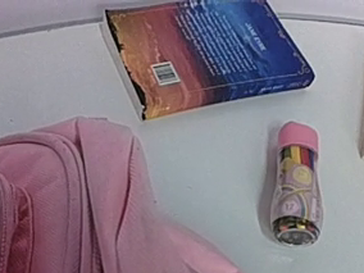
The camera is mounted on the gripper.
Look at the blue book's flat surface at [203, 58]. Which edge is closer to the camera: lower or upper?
Lower
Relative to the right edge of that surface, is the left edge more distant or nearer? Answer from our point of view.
Nearer
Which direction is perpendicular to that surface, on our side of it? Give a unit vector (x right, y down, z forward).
x=0.14, y=-0.55, z=-0.83
